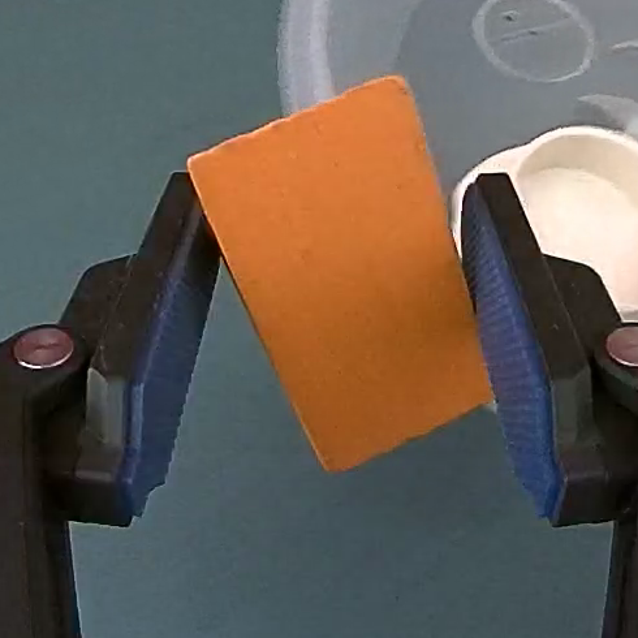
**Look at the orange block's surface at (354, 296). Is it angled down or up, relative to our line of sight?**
down

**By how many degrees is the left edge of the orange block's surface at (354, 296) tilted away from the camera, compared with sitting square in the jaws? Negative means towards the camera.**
-13

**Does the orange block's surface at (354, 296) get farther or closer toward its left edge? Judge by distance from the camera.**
closer

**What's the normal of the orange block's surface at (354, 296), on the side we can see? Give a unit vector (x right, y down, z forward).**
x=0.21, y=0.47, z=-0.86

